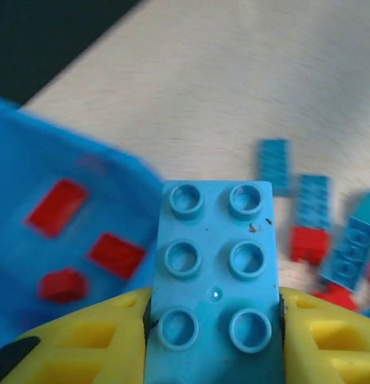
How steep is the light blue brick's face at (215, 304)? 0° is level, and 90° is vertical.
10 deg
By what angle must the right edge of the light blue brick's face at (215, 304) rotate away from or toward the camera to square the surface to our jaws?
turn it 4 deg away from the camera
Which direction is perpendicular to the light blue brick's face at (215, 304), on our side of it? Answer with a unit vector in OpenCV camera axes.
[-0.16, -0.37, -0.92]
